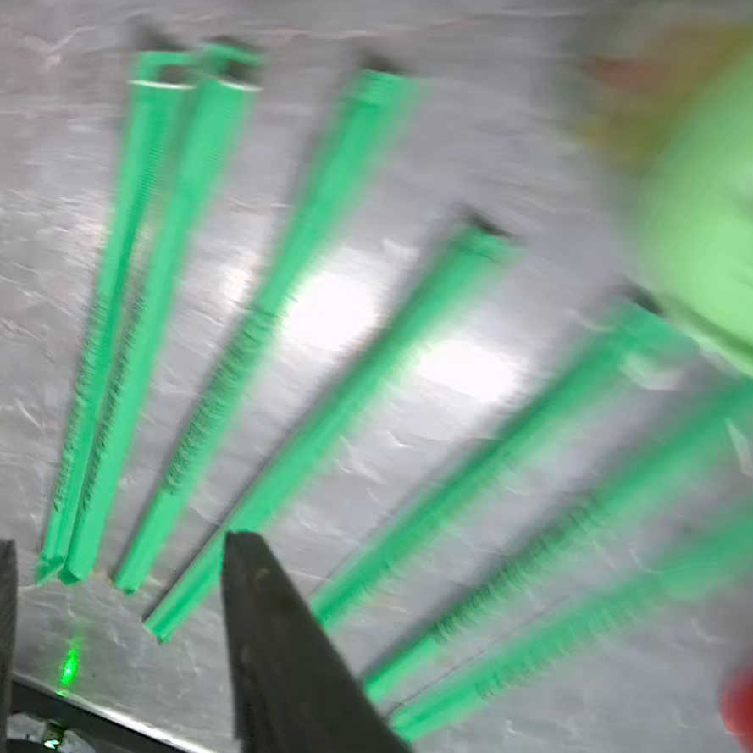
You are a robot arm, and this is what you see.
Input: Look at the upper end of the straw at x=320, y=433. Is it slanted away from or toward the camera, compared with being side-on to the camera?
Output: toward the camera
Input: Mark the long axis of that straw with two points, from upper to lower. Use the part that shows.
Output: x=492, y=230 and x=151, y=633
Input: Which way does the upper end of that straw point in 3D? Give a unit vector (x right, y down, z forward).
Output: x=0.57, y=-0.66, z=-0.49
